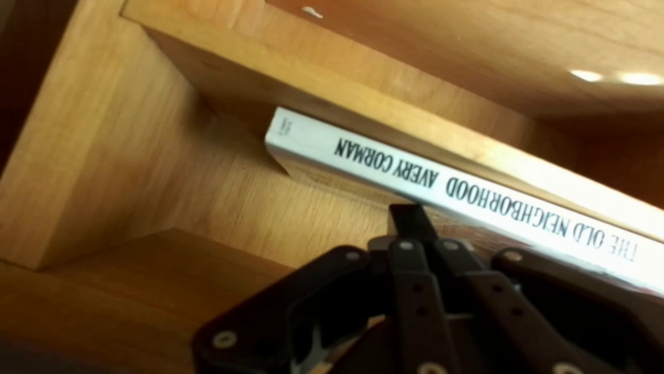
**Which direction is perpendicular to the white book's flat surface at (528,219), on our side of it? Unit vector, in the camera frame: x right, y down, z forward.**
(0.03, 0.10, -0.99)

